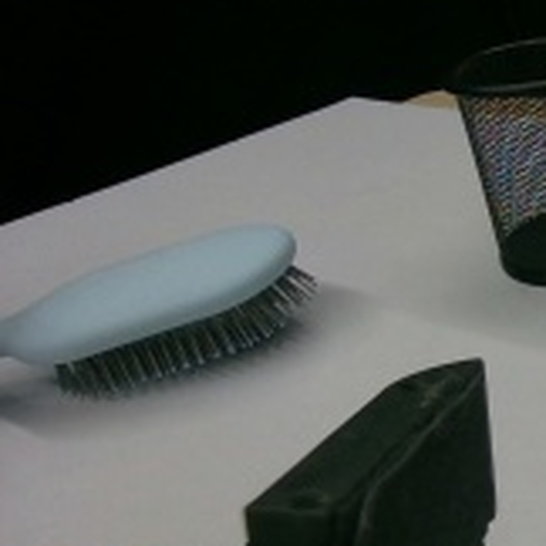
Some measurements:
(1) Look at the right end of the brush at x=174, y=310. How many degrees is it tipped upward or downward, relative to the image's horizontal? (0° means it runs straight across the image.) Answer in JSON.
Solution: {"direction": "up", "degrees": 21}
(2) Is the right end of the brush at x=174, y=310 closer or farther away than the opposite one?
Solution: closer
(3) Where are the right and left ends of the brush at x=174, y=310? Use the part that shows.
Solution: x=303, y=260 and x=16, y=371
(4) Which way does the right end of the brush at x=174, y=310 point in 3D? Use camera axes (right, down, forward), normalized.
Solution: (0.88, -0.42, -0.21)
